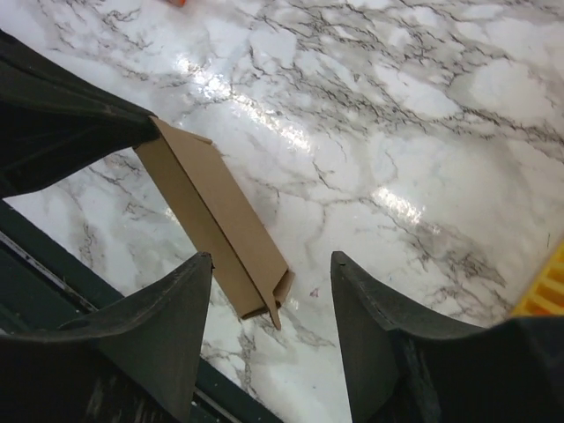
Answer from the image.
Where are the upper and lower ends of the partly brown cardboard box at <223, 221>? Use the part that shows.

<154, 116> and <288, 321>

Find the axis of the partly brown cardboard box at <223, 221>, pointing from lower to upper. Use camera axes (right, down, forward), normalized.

(-0.53, -0.84, -0.08)

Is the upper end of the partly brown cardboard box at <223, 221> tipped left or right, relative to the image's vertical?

Left

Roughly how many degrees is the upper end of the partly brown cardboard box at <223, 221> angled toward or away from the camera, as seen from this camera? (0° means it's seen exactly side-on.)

1° toward the camera

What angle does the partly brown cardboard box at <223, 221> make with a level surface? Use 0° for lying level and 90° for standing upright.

6°

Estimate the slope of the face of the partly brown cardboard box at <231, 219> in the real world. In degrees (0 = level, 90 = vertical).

87°

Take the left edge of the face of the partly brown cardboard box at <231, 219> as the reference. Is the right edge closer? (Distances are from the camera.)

No

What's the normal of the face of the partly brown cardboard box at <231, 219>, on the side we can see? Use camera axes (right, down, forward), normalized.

(0.85, -0.51, -0.17)

